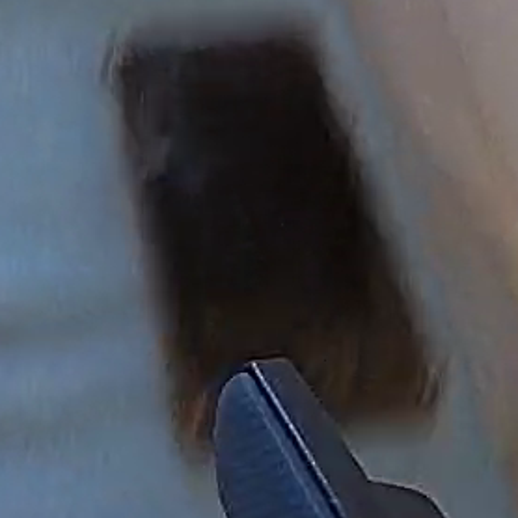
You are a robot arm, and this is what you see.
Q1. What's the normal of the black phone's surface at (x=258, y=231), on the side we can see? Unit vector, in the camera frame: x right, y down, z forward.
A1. (0.09, -0.59, -0.80)

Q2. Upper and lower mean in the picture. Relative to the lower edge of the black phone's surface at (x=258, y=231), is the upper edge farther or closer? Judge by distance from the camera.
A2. farther

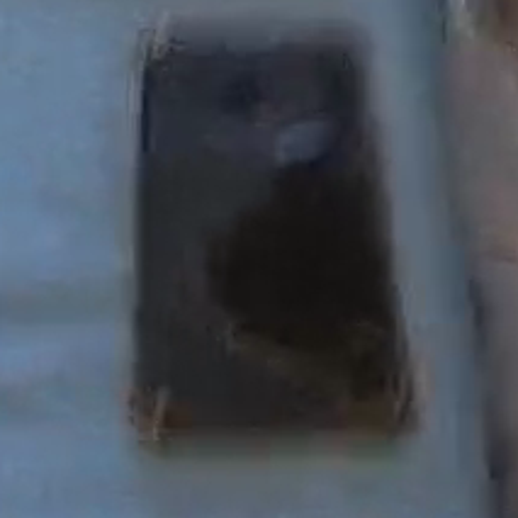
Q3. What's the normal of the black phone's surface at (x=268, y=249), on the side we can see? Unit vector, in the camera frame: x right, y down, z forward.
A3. (-0.01, -0.58, -0.81)

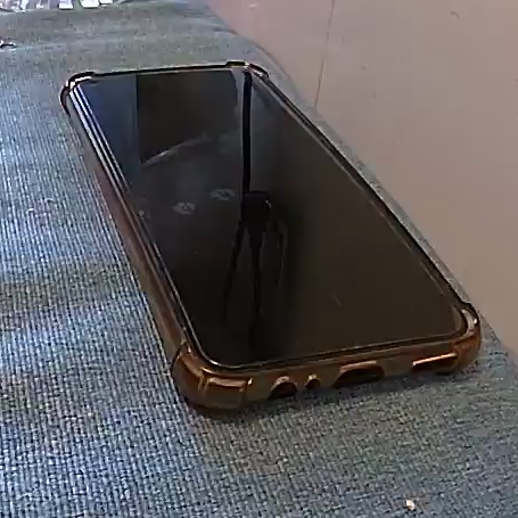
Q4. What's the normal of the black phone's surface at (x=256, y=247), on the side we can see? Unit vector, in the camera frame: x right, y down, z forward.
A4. (0.12, -0.78, -0.62)

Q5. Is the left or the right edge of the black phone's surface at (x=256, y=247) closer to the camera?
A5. the left edge

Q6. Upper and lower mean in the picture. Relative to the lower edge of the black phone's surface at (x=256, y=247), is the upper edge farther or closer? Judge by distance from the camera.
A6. farther

